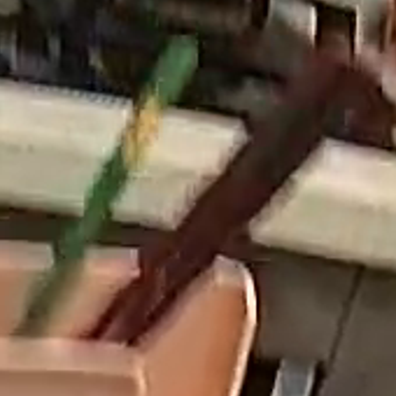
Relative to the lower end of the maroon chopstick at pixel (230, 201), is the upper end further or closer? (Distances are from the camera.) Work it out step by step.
Ends: upper (356, 55); lower (105, 349)
Axis, lower to upper (right, down, forward): x=0.61, y=-0.74, z=-0.30
Result: Closer
